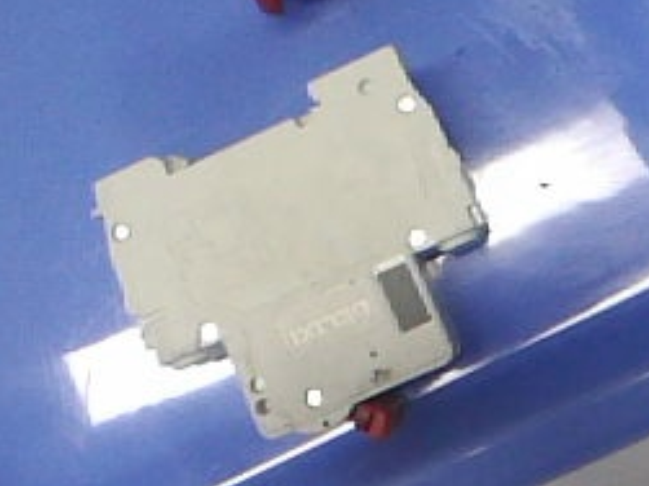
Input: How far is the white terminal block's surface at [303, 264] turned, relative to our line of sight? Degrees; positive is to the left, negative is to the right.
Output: 10
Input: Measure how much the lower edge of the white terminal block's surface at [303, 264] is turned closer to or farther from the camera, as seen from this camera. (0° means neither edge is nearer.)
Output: 0°
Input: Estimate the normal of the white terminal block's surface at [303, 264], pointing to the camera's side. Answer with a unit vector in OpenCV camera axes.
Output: (-0.17, -0.02, -0.99)
